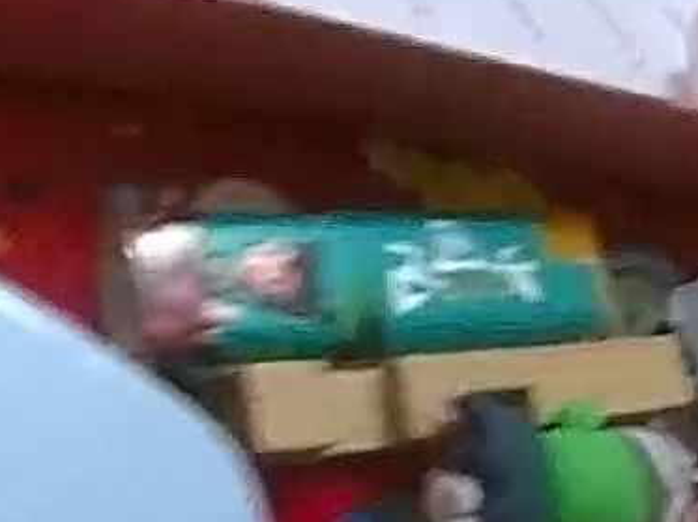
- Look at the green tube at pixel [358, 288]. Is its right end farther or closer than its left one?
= Farther.
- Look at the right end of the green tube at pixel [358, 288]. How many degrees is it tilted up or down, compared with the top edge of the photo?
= 1 degree up.
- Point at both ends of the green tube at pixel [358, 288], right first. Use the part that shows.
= [608, 283] and [107, 289]
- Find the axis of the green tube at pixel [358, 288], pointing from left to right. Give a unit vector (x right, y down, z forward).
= x=0.87, y=0.00, z=0.49
